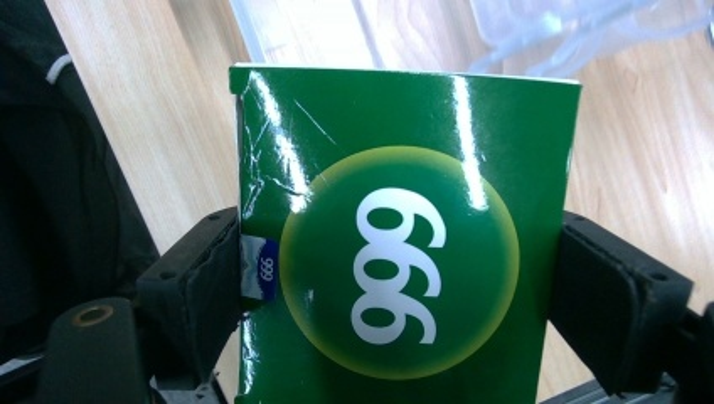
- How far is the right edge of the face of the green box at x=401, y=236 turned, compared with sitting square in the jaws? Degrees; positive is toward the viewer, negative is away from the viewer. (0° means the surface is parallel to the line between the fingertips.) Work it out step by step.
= Normal (right, down, forward): [-0.01, 0.16, -0.99]
Line between the fingertips: [1.00, 0.01, 0.01]
Result: 1
